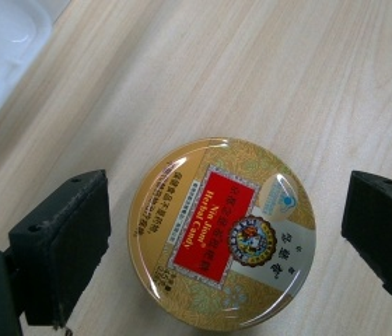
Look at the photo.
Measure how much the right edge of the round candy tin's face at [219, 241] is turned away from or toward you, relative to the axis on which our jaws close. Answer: Away by 5°.
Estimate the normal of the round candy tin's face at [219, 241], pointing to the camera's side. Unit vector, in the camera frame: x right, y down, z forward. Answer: (0.06, -0.22, -0.97)
